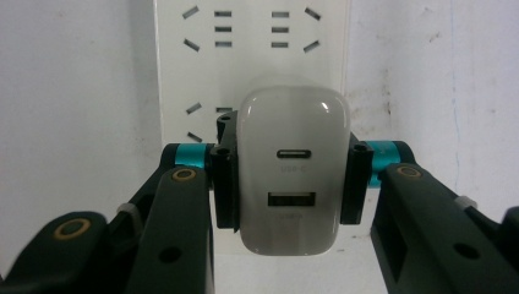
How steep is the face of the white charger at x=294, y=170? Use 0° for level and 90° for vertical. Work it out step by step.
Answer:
Normal (right, down, forward): x=0.01, y=0.28, z=-0.96
Up: x=0.00, y=0.20, z=-0.98
Result: 5°
